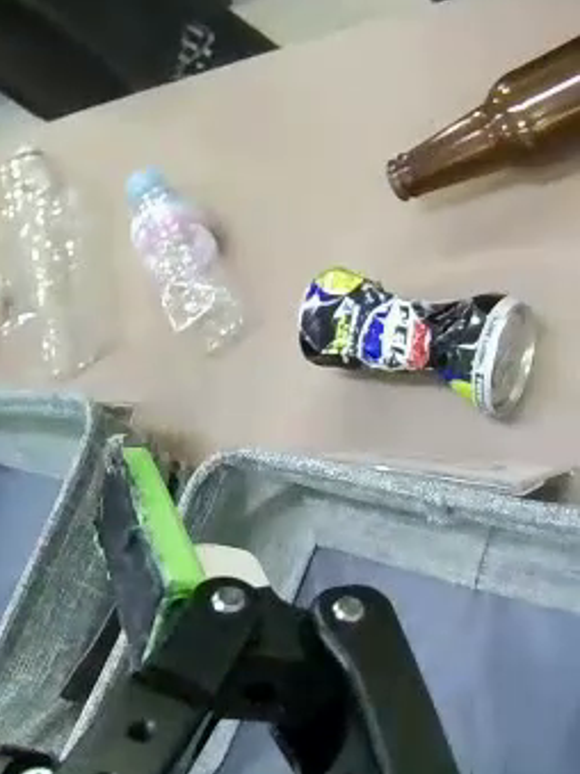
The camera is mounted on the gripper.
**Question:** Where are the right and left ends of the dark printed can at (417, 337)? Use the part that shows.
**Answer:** (532, 364) and (300, 312)

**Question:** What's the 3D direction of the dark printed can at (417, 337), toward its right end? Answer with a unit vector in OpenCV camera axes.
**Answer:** [0.74, 0.23, -0.64]

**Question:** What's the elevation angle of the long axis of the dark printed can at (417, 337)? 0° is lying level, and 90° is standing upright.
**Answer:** 1°

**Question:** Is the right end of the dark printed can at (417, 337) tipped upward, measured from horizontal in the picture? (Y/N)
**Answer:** N

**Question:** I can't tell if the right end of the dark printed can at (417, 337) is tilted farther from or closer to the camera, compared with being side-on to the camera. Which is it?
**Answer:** closer

